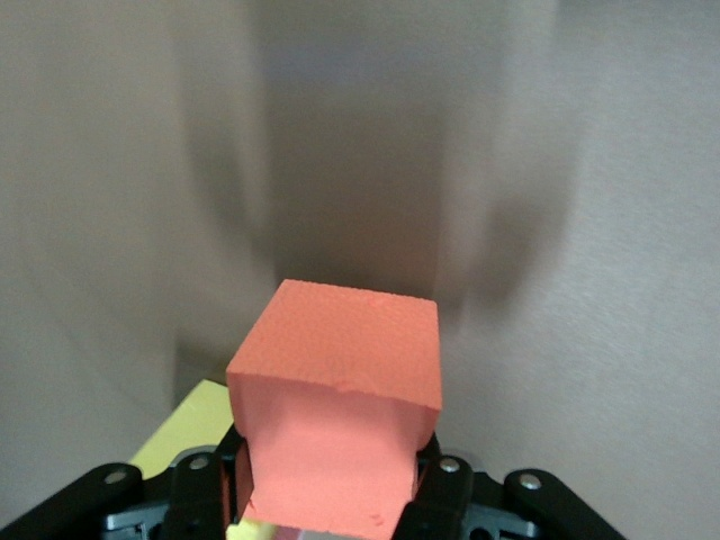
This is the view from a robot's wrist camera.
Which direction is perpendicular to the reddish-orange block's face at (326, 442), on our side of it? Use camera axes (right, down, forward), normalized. x=-0.11, y=0.41, z=-0.90
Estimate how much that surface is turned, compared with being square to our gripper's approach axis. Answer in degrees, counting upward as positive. -20
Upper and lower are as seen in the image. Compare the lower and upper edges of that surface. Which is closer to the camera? upper
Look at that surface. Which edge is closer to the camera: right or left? right
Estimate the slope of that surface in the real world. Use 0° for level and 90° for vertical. 13°
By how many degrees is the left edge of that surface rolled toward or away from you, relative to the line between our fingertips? away by 6°
